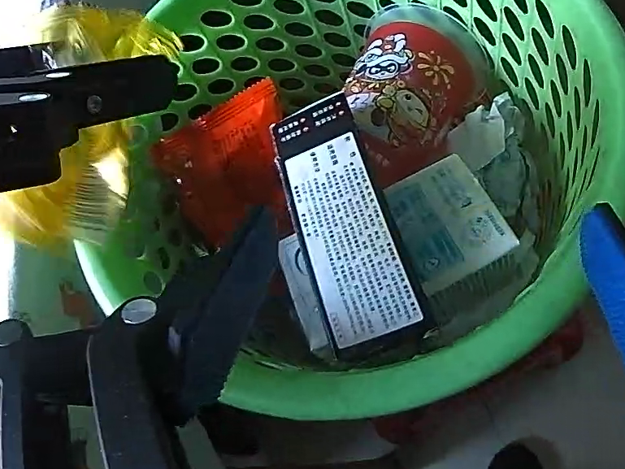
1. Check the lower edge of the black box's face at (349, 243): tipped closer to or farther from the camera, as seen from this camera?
Closer.
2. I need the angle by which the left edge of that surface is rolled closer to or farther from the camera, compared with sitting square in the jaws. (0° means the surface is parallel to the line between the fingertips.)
9° farther.
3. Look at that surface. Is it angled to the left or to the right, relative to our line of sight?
Left.
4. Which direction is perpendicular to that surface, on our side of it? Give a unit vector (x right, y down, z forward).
x=-0.34, y=-0.34, z=-0.88
